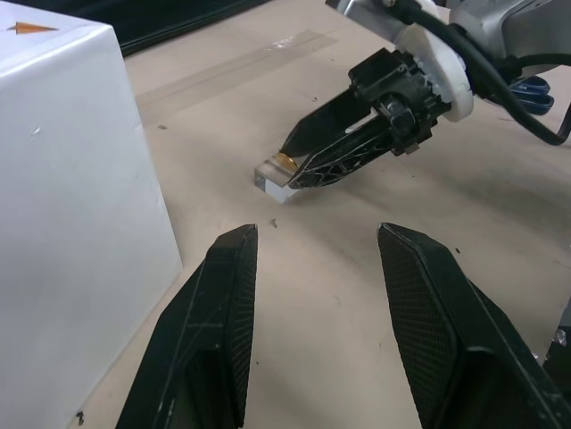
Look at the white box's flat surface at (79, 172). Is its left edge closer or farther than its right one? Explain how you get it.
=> Normal (right, down, forward): x=0.93, y=0.27, z=-0.25
Result: closer
